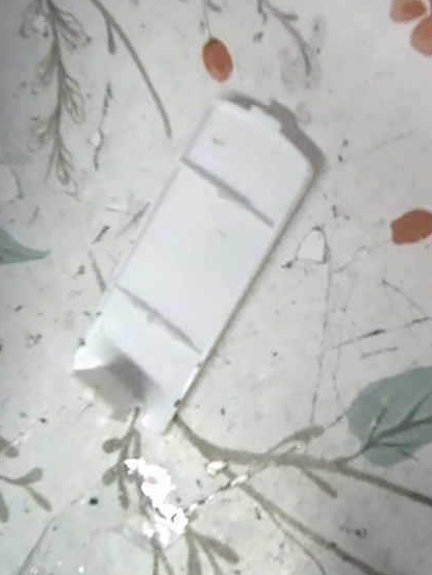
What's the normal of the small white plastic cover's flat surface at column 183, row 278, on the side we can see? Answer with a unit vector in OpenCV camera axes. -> x=-0.42, y=-0.02, z=-0.91
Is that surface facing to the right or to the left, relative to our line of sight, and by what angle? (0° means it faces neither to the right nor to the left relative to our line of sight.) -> 27 degrees to the left.
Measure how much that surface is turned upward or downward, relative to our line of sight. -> 2 degrees upward.
